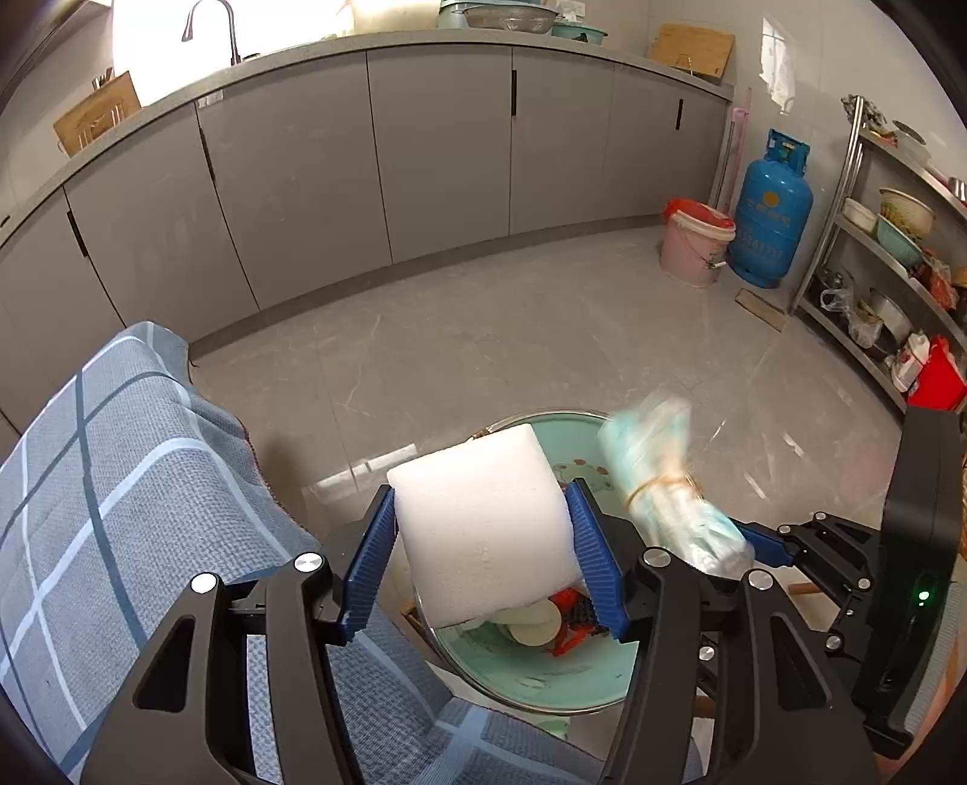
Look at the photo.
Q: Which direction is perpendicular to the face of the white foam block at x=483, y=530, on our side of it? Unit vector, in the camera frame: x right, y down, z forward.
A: x=0.04, y=-0.45, z=-0.89
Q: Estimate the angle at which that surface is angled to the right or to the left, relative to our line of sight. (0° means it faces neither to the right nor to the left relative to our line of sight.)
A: To the right by 2°.
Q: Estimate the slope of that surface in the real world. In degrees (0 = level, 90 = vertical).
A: 13°.
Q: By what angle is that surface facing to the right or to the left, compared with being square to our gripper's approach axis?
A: To the right by 1°.
